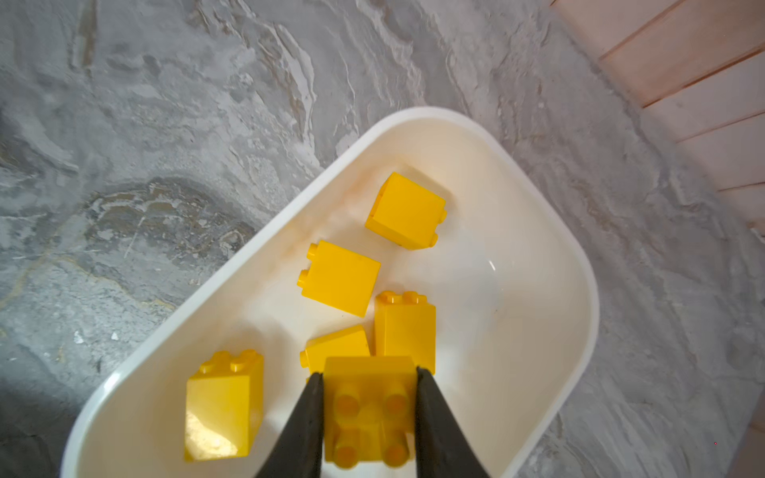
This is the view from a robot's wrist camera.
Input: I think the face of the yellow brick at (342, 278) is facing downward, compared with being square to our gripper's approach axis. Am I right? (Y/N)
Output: N
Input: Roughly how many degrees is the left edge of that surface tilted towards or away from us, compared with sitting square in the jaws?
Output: towards us by 9 degrees
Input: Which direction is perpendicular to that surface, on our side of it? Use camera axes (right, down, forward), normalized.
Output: (0.24, -0.02, -0.97)
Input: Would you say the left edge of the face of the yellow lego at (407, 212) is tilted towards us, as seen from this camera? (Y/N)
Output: Y
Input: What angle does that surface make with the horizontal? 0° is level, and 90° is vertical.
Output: 3 degrees
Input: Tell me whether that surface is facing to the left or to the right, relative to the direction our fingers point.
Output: to the right
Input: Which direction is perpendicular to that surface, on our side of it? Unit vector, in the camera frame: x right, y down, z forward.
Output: (0.25, 0.00, -0.97)
